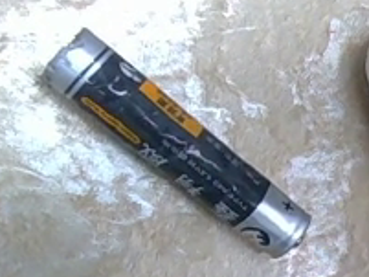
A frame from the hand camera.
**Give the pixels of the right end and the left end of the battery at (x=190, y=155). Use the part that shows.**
(x=298, y=244) and (x=61, y=49)

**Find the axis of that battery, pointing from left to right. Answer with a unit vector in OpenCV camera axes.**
x=0.75, y=0.65, z=0.11

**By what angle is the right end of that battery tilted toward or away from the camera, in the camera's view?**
Away by 8°.

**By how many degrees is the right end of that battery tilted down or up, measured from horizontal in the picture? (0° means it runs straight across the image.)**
Down by 39°.

